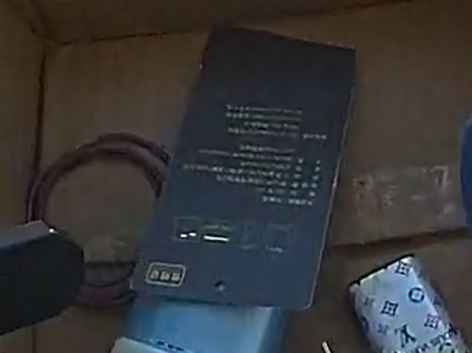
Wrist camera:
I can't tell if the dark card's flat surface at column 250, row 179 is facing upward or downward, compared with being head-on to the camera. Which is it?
up
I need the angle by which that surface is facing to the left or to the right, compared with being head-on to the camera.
left by 11 degrees
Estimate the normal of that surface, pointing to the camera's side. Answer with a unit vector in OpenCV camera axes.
x=-0.17, y=-0.54, z=-0.82
